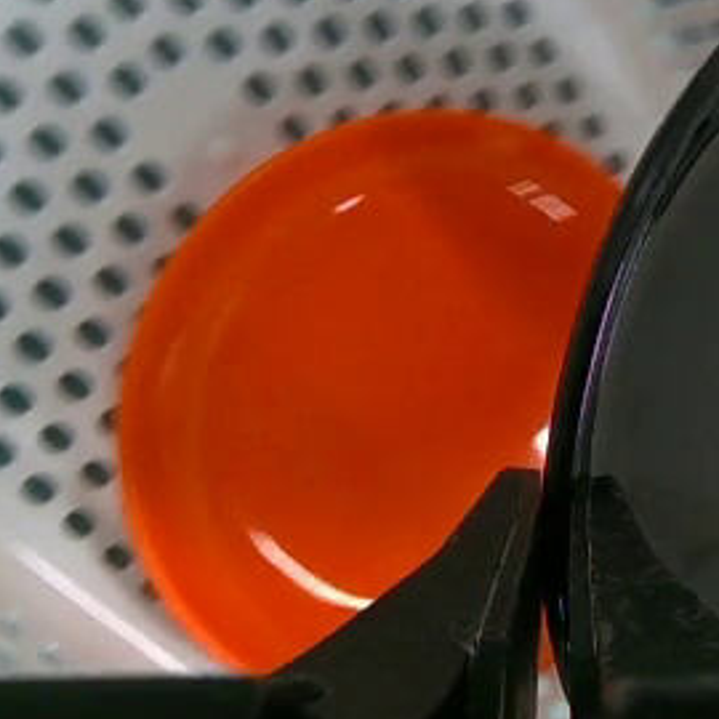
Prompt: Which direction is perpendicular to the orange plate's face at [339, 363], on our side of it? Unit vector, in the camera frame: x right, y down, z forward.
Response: (0.24, 0.22, -0.95)

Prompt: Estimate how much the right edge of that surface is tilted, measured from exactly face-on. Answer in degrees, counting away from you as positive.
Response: 13

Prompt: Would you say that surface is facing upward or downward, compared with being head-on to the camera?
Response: Down

